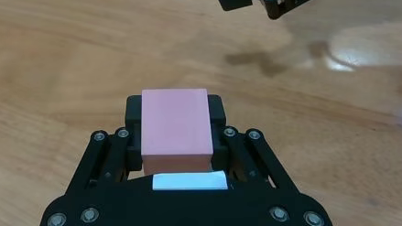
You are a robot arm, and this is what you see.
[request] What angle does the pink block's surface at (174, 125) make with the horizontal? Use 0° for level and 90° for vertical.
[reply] 9°
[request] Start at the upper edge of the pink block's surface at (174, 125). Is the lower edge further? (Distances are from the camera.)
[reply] no
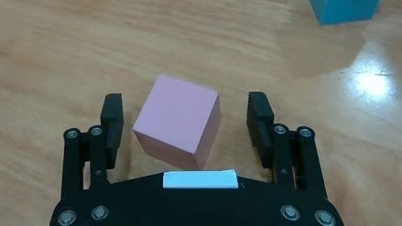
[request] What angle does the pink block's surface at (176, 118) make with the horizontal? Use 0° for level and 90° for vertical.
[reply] 1°
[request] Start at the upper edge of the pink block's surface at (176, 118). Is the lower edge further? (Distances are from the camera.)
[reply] no
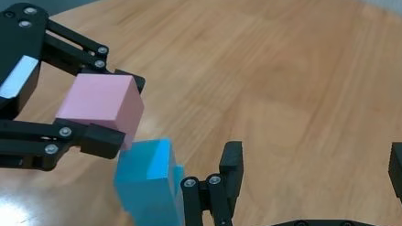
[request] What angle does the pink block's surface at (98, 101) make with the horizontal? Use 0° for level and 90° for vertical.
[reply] 10°
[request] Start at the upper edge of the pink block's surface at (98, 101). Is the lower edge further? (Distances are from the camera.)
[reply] no
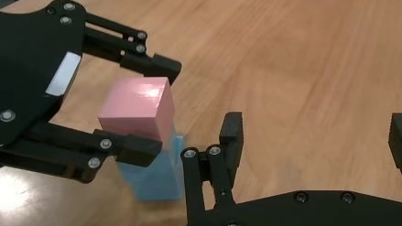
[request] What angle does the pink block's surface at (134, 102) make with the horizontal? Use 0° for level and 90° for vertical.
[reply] 1°
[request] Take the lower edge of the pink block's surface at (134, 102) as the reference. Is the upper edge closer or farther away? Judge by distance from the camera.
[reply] farther away
